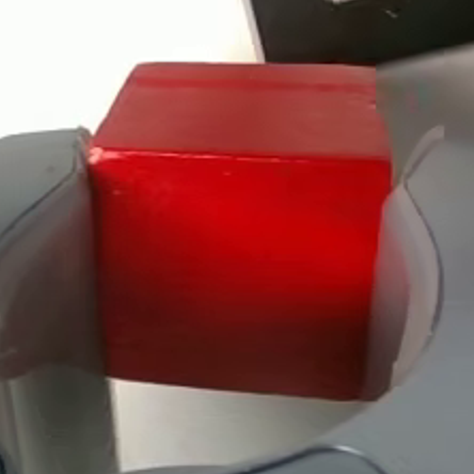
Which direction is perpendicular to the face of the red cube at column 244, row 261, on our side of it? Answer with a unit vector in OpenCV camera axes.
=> (-0.06, 0.44, -0.90)
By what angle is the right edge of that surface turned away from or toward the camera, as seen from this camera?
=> 4 degrees toward
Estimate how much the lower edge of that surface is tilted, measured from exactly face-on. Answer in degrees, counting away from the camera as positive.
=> 28
